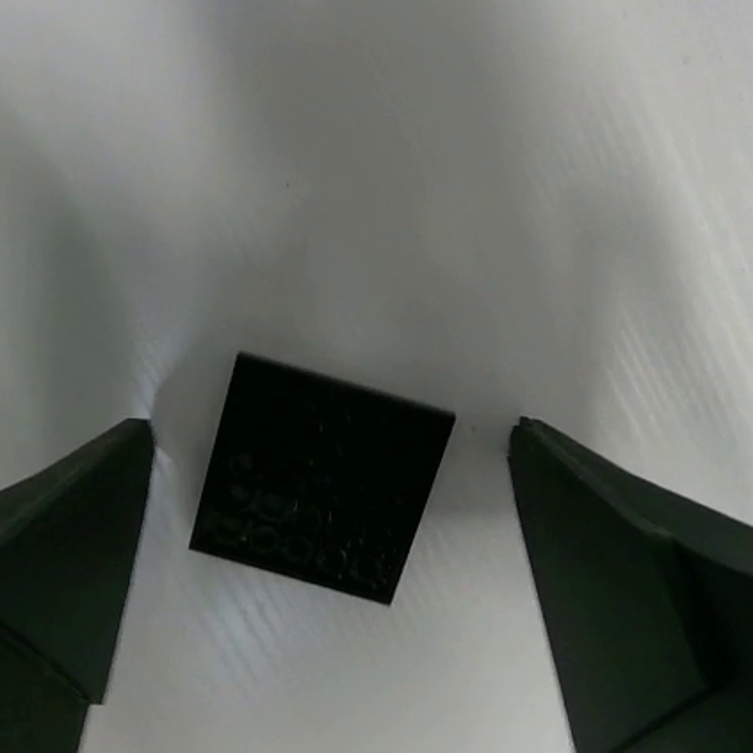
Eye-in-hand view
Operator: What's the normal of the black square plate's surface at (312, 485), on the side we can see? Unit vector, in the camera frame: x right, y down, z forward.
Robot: (0.00, 0.28, -0.96)
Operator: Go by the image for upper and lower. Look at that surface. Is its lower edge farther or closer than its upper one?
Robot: Farther
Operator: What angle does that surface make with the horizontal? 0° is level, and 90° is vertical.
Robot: 1 degree
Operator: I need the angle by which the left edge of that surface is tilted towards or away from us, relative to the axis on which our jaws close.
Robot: Away from us by 3 degrees
